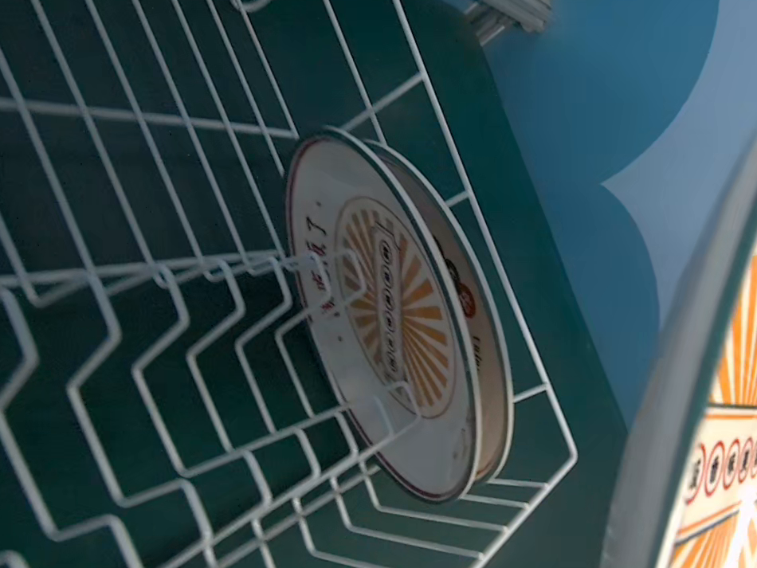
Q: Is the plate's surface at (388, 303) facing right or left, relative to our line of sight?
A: left
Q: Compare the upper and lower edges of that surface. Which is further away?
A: lower
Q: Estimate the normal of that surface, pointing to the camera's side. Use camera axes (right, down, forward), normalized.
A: (-0.84, 0.33, -0.44)
